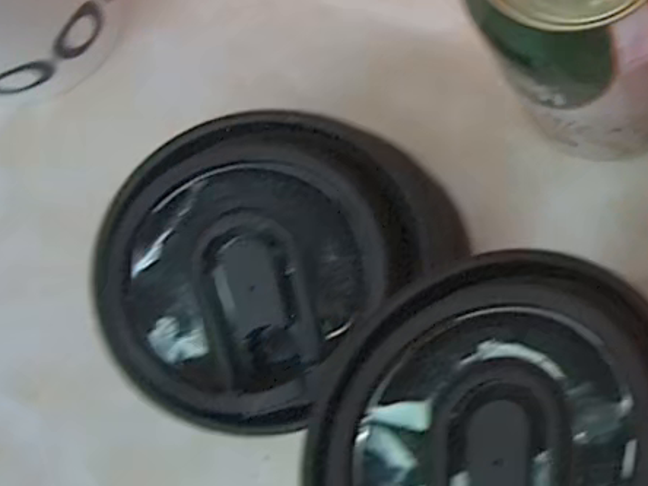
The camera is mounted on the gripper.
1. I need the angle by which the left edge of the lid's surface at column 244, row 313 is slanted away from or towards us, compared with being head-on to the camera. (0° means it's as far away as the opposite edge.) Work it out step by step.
Normal (right, down, forward): (-0.32, -0.02, -0.95)
Result: Away by 22°.
